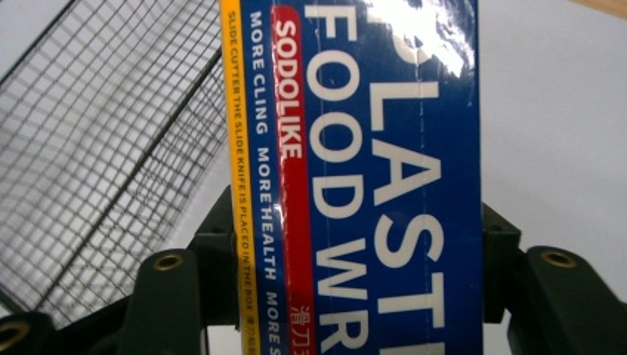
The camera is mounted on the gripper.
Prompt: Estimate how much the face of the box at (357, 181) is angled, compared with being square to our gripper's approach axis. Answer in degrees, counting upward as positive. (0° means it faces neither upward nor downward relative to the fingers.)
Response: 13

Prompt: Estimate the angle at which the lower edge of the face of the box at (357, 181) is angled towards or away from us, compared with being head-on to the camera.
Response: 6 degrees away

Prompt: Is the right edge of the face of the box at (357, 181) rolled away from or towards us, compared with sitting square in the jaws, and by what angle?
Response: 1 degree away

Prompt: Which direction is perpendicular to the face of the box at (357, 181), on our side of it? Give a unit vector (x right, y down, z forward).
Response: (0.03, 0.09, -1.00)

